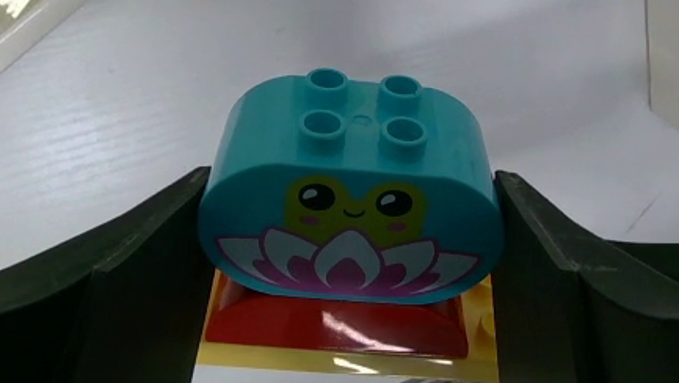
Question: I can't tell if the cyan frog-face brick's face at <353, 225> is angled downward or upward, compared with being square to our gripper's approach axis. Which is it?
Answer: up

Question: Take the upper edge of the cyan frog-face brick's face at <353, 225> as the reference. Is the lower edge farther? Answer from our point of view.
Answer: yes

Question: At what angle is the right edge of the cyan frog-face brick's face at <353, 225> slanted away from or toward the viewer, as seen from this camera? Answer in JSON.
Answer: {"direction": "toward", "degrees": 1}

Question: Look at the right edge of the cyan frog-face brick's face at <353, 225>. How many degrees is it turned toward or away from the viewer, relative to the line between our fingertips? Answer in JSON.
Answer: {"direction": "away", "degrees": 1}

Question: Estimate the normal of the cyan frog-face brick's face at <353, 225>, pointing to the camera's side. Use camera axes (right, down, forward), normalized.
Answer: [-0.04, 0.62, -0.79]

